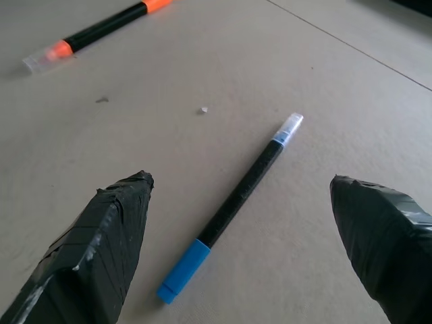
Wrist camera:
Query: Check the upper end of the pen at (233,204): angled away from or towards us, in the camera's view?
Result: Away from us.
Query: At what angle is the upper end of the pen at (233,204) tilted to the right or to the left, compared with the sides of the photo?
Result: 37 degrees to the right.
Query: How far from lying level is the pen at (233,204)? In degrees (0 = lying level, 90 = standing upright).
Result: 1 degree.
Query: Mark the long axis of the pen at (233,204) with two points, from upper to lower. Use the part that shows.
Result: (299,114) and (162,299)
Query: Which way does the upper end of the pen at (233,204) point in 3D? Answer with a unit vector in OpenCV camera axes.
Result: [0.58, -0.67, 0.46]
